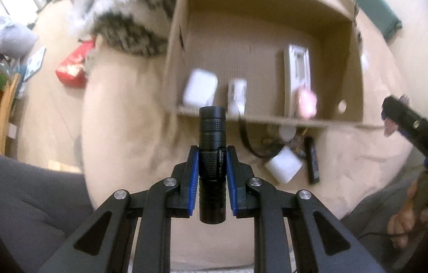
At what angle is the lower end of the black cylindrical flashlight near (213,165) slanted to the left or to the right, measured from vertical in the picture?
left by 1 degree
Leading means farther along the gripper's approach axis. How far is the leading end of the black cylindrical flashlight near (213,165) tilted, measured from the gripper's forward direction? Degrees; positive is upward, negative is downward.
60
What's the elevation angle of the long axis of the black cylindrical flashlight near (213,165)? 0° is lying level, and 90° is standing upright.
8 degrees
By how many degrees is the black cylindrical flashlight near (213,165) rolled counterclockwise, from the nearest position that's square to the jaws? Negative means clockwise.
0
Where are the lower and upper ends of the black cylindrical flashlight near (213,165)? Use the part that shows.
(212,224) and (214,105)
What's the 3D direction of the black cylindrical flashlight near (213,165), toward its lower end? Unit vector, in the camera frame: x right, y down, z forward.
x=-0.01, y=1.00, z=-0.08
